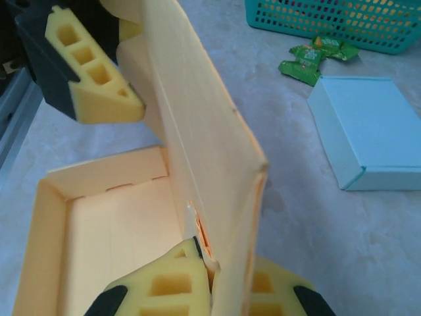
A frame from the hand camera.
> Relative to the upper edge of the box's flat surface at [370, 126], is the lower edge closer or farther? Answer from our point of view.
Closer
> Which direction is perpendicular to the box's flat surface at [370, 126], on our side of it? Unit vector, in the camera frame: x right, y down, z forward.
(0.05, -0.59, -0.81)
